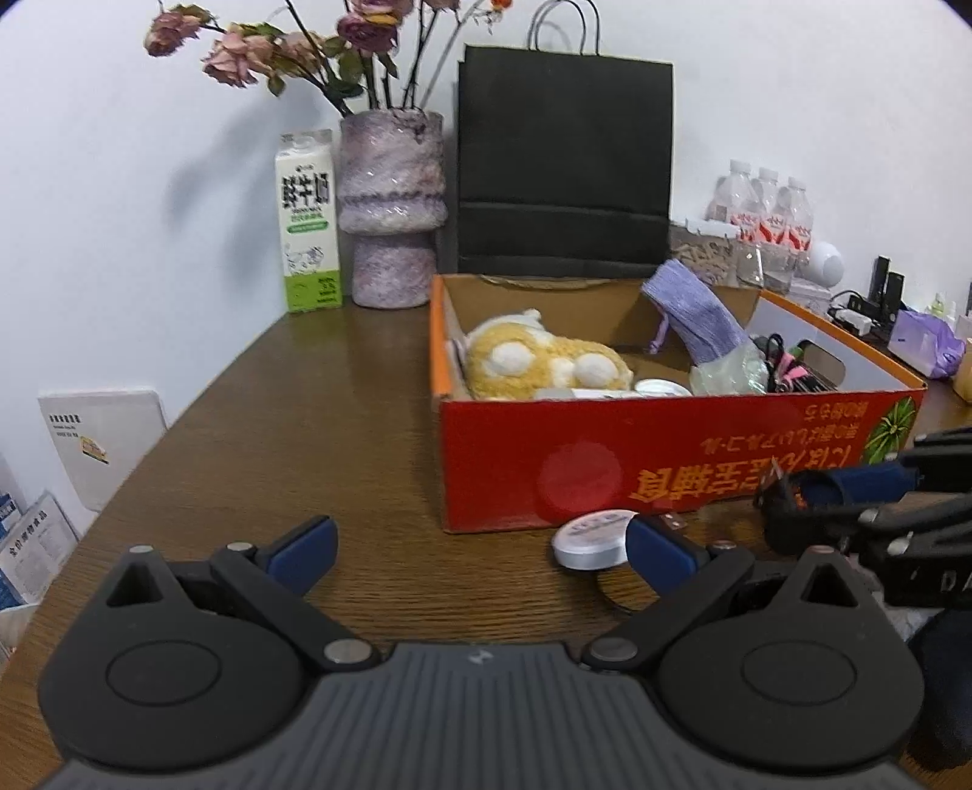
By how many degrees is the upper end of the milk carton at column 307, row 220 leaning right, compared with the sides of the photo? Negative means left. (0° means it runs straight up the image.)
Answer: -4
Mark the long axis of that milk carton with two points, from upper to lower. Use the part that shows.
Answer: column 303, row 132 and column 316, row 309
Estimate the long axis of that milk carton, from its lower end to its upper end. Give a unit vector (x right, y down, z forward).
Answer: x=-0.01, y=-0.90, z=-0.43
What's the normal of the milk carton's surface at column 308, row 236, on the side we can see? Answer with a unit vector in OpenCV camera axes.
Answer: x=0.29, y=0.42, z=-0.86
